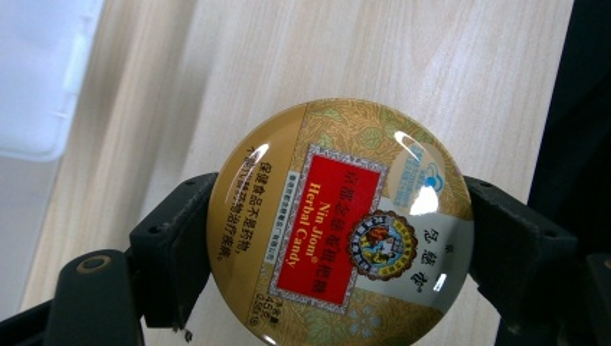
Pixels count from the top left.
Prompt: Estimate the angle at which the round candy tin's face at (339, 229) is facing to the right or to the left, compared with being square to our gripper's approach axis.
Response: 1° left.

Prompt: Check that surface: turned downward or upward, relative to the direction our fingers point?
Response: Up.

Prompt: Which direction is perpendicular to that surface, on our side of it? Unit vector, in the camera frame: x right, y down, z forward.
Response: x=-0.01, y=0.03, z=-1.00

